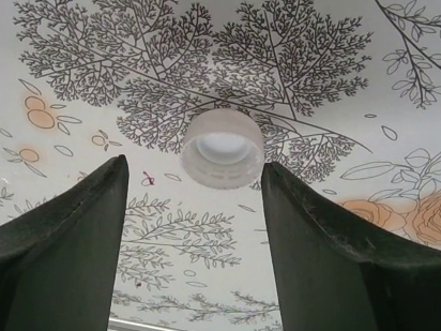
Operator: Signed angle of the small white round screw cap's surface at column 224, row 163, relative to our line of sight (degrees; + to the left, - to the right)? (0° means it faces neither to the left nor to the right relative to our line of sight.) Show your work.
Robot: Normal (right, down, forward): [0.09, 0.13, -0.99]
Result: -6
